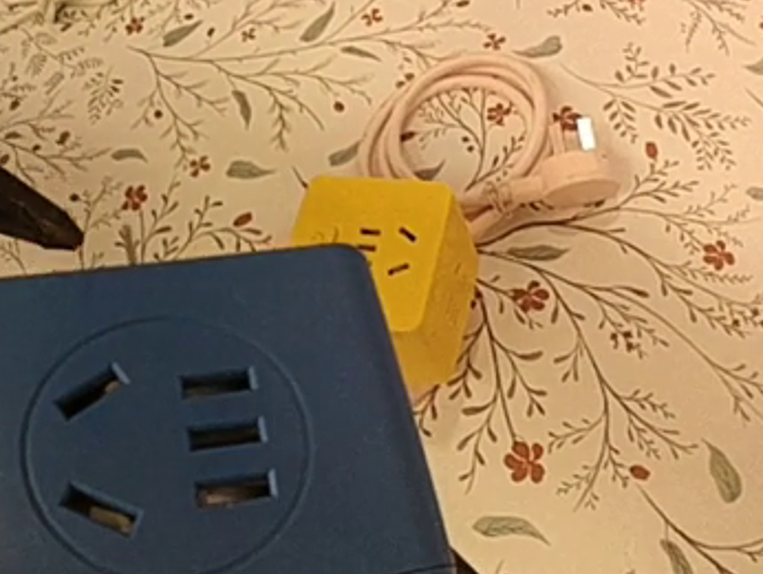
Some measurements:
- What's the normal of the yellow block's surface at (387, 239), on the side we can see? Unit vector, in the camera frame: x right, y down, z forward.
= [-0.27, -0.41, -0.87]
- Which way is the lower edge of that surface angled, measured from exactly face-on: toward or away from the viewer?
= toward
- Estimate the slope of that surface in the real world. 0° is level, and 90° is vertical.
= 0 degrees
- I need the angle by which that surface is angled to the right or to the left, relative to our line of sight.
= 18 degrees left
